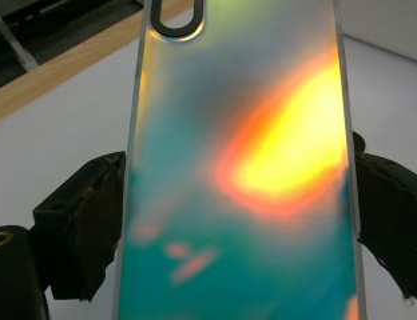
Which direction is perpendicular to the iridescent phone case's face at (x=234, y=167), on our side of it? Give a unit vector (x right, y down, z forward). x=-0.01, y=-0.22, z=-0.98
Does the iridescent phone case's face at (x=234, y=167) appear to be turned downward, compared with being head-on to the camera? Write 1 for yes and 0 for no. 0
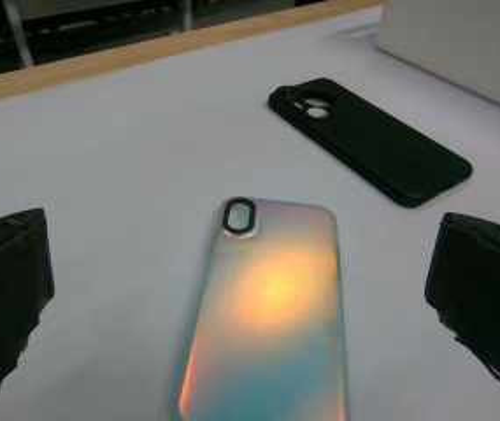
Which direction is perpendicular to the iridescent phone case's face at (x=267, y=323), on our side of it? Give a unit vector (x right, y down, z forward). x=0.10, y=-0.67, z=-0.73
